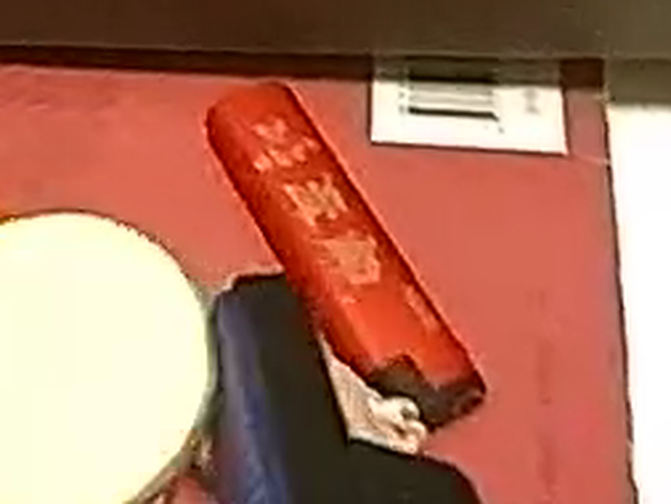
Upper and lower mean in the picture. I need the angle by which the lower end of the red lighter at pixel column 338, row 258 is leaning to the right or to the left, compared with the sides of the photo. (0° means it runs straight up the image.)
Right by 33°.
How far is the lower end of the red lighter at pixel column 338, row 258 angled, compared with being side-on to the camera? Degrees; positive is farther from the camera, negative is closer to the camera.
-28
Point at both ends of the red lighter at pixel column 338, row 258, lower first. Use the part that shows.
column 446, row 425 and column 229, row 90
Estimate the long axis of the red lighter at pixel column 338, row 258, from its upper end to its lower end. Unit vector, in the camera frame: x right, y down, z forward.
x=0.48, y=0.74, z=-0.46
